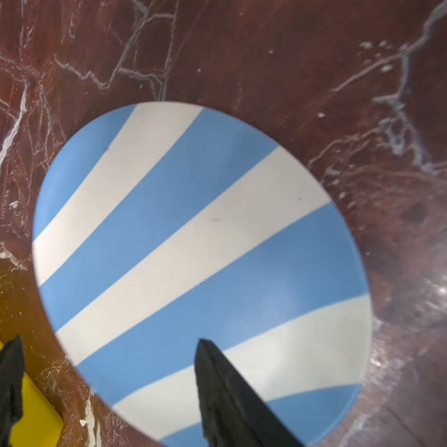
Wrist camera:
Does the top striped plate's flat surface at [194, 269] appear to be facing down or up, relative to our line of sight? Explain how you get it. Normal (right, down, forward): (-0.25, 0.23, -0.94)
Result: Down.
